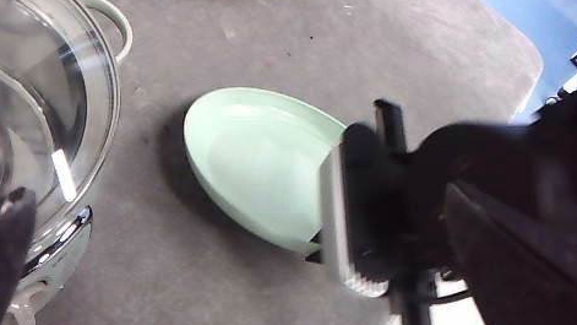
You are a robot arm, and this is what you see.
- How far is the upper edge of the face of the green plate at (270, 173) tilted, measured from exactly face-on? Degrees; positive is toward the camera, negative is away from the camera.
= -33
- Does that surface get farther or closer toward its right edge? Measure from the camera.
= farther
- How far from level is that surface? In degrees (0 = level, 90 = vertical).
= 1°
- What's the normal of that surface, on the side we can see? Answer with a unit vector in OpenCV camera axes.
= [0.43, -0.52, -0.74]
